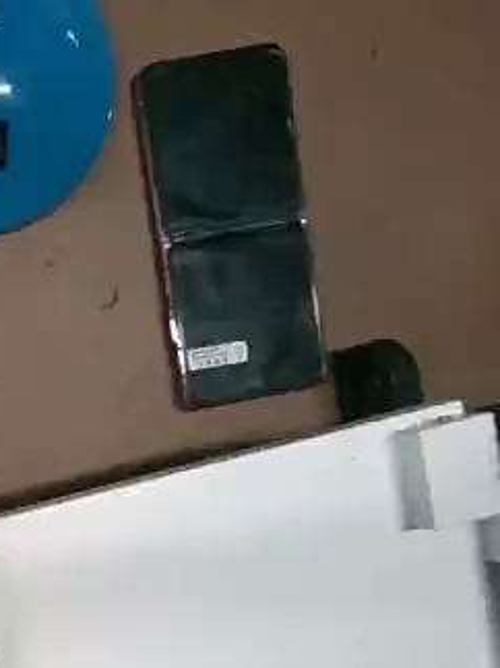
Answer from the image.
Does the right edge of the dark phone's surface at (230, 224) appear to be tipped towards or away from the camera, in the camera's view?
away
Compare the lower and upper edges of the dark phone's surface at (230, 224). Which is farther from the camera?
upper
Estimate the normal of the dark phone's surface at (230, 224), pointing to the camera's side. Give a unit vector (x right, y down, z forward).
[0.47, -0.10, -0.87]
